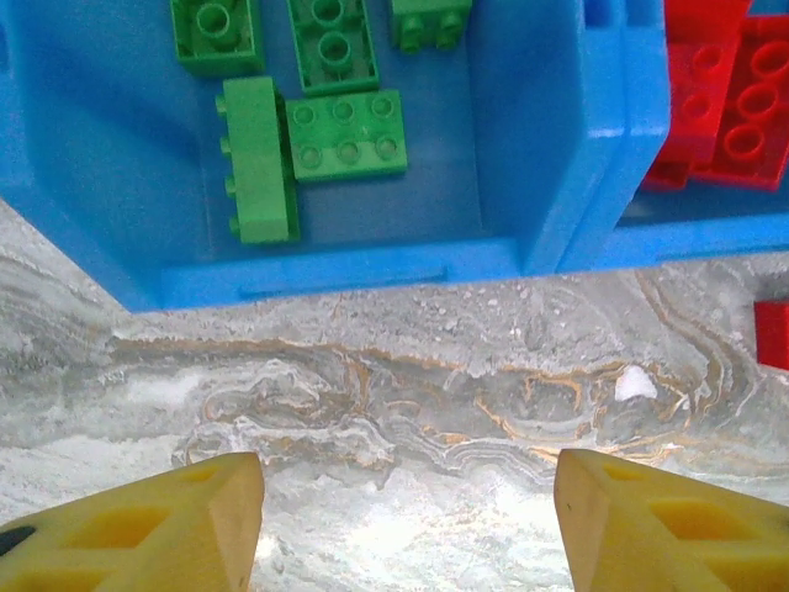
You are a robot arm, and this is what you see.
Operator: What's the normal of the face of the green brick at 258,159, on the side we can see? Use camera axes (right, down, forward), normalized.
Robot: [0.00, 0.03, -1.00]
